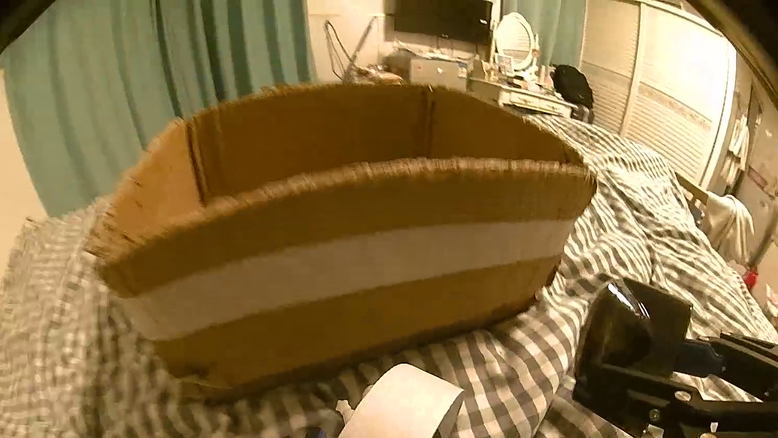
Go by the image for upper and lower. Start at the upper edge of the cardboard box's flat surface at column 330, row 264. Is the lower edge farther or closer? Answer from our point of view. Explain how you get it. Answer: Normal (right, down, forward): [0.40, 0.49, -0.78]
Result: farther
